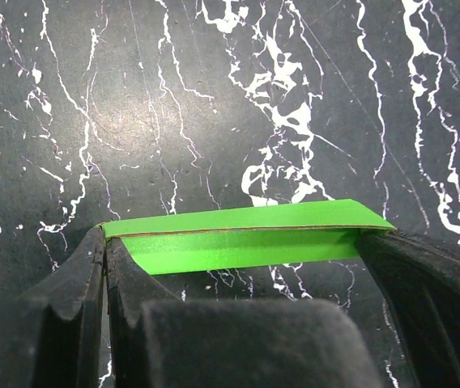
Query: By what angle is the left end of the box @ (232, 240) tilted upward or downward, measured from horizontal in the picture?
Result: downward by 6°
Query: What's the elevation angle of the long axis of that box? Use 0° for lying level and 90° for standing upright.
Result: 1°
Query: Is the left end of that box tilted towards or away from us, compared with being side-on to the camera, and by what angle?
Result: towards us by 23°
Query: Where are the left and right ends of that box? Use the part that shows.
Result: (103, 253) and (393, 223)
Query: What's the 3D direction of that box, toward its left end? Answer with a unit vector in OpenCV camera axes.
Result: x=-0.93, y=0.09, z=-0.35
